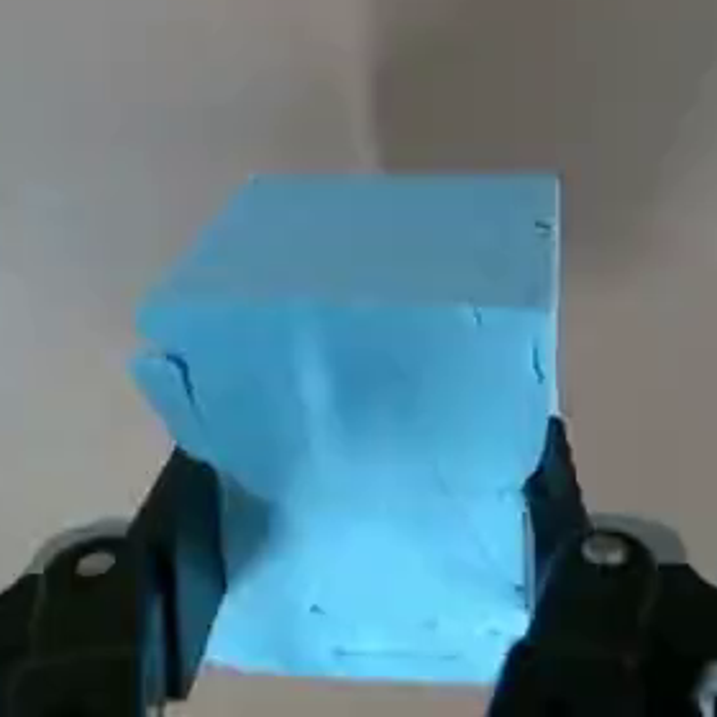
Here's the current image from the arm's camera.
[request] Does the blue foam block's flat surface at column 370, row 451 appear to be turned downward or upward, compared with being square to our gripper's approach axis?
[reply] Downward.
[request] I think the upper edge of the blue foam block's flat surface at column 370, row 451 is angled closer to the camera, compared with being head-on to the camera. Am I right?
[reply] Yes.
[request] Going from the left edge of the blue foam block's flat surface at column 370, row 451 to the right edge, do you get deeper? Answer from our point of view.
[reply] No.
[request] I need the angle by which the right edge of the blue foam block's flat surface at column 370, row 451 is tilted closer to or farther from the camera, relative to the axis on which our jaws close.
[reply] 3° closer to the camera.
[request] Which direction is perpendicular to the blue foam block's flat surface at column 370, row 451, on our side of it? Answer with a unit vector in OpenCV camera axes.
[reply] x=-0.12, y=0.56, z=-0.82
